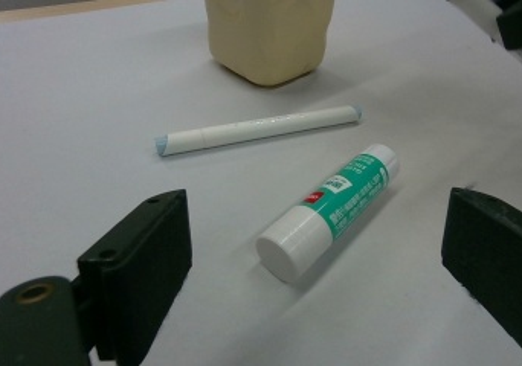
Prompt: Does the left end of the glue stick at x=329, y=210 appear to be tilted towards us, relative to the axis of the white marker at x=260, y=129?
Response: Yep.

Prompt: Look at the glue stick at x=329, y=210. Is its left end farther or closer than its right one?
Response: Closer.

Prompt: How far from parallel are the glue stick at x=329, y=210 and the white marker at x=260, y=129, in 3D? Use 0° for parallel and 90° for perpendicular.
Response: 25 degrees.

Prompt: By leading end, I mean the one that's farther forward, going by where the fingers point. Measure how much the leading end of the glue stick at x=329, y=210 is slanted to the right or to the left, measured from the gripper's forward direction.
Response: 44 degrees right.

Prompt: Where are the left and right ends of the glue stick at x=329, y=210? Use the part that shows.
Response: x=266, y=267 and x=392, y=151

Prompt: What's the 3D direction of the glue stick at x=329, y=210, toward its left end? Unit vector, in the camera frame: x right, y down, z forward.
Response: [-0.71, 0.50, -0.50]

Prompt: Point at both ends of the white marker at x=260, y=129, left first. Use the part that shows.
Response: x=156, y=147 and x=361, y=112

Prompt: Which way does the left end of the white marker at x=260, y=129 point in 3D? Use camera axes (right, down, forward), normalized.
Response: [-0.94, 0.22, -0.26]

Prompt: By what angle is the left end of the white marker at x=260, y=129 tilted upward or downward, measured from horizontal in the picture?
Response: 10 degrees down.

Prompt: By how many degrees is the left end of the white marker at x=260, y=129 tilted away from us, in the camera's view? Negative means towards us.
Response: -19

